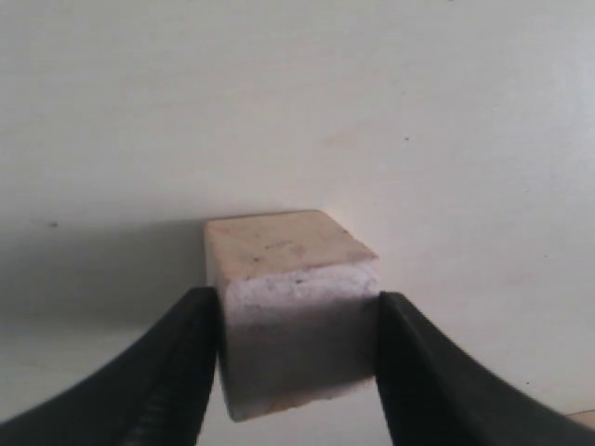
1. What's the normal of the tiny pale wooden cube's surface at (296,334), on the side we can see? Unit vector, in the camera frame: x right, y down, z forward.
x=0.26, y=0.24, z=-0.94
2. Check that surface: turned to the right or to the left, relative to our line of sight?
To the right
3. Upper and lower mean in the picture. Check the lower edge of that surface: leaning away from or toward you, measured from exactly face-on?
Away from me
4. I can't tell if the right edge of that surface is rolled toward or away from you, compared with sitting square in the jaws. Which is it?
Away from me
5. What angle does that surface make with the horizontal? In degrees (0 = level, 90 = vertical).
6 degrees
